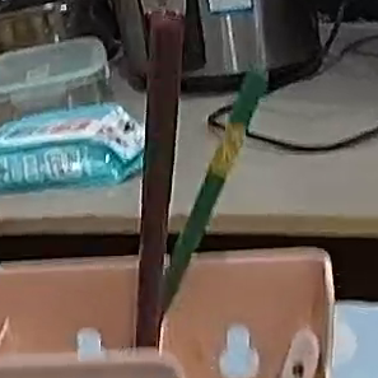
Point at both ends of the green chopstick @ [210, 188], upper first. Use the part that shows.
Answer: [260, 67] and [159, 310]
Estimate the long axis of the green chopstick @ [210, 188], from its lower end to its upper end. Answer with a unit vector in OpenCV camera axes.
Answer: (0.36, -0.89, -0.29)
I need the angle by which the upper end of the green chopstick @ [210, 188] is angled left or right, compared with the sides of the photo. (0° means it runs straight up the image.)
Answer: 23° right
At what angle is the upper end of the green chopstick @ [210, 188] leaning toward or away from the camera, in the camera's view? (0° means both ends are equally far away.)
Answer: 17° toward
